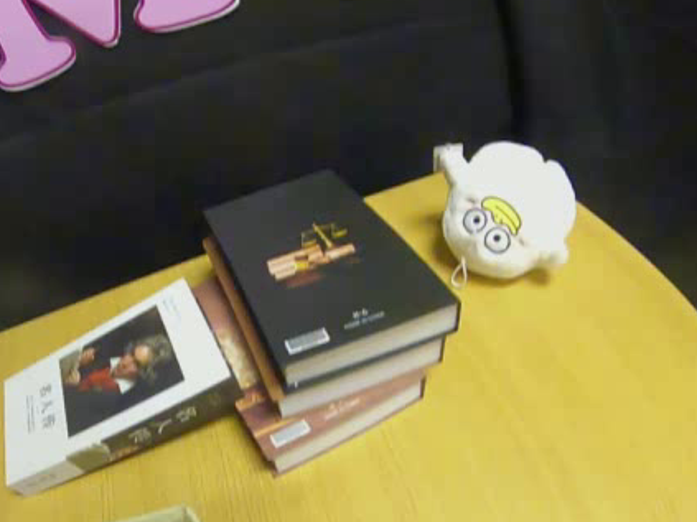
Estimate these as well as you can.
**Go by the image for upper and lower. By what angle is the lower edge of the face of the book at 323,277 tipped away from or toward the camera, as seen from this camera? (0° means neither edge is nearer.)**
toward the camera by 50°

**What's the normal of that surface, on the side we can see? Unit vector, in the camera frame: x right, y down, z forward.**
[-0.09, -0.79, -0.61]

